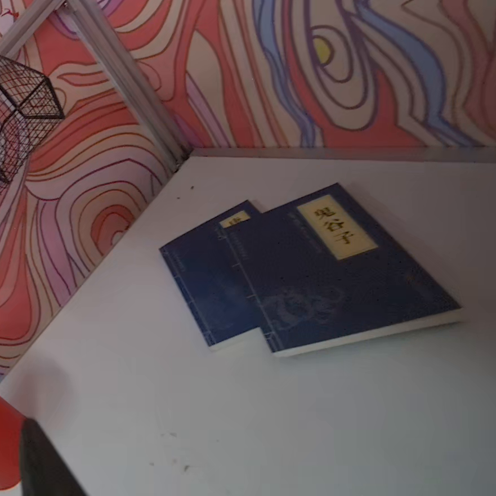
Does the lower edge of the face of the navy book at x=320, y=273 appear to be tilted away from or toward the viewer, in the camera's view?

Toward.

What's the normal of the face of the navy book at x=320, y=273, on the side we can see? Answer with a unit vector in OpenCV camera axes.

x=-0.32, y=-0.68, z=-0.66

